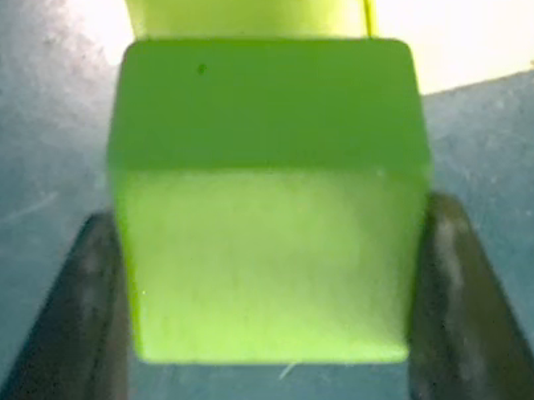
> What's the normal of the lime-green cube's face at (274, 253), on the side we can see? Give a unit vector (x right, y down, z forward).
x=-0.02, y=0.74, z=-0.68
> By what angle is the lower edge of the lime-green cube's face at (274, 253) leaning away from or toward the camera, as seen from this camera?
50° away
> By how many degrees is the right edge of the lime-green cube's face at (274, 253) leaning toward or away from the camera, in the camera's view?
1° toward
